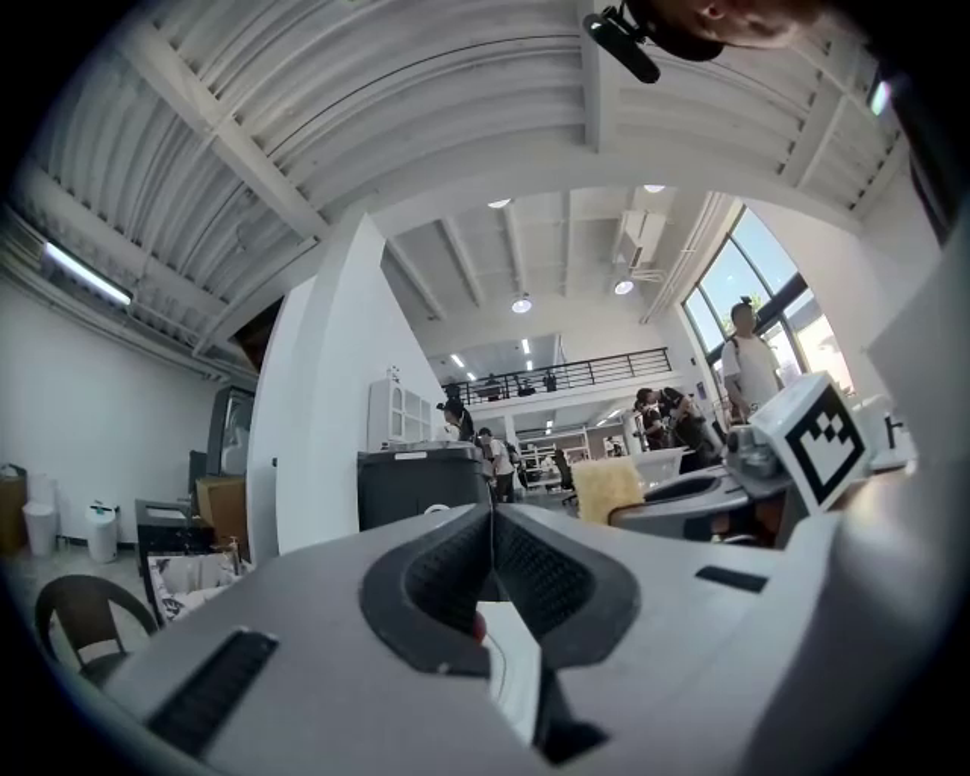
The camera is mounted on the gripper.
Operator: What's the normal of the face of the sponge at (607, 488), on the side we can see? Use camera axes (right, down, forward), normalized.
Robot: x=-0.06, y=-0.43, z=-0.90
